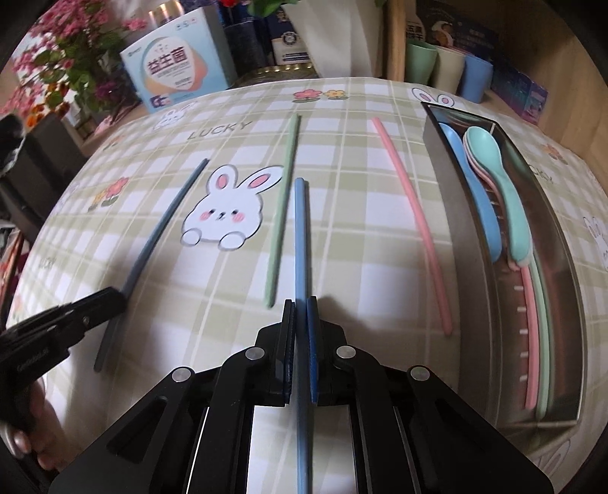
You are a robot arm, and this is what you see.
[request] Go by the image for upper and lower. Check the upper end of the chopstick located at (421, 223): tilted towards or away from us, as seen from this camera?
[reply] away
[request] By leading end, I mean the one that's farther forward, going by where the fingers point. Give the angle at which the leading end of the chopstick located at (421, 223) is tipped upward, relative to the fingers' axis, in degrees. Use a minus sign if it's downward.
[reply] 45
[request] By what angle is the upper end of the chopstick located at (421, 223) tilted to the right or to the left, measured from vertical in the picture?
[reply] left by 19°
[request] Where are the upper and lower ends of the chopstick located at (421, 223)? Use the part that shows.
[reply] (374, 117) and (449, 335)
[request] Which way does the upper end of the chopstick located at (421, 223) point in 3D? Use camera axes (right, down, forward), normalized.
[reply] (-0.01, -0.85, 0.53)
